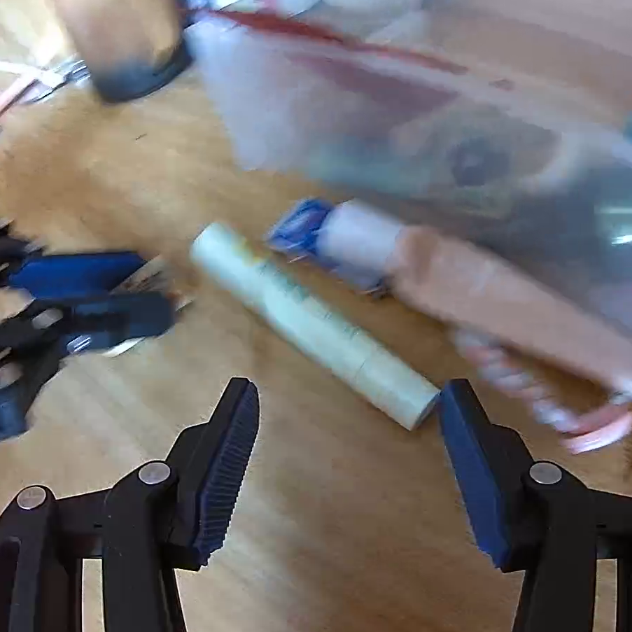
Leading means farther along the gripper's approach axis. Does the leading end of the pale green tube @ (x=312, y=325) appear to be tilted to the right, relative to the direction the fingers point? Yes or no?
no
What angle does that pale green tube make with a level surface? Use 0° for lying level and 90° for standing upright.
2 degrees
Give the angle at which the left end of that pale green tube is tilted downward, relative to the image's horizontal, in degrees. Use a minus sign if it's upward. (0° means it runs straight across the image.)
-38
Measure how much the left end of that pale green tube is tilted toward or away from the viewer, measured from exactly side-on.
26 degrees away from the viewer
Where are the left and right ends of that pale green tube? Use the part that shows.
(x=199, y=233) and (x=429, y=414)
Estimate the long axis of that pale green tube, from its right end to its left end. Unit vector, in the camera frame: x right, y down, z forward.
x=-0.73, y=-0.56, z=0.40
